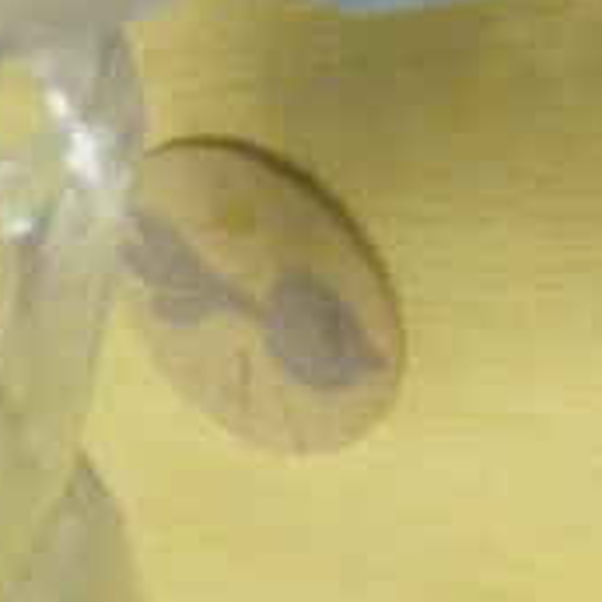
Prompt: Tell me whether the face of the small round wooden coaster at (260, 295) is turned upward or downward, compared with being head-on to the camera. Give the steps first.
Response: Normal (right, down, forward): x=-0.58, y=0.47, z=-0.66
Result: Down.

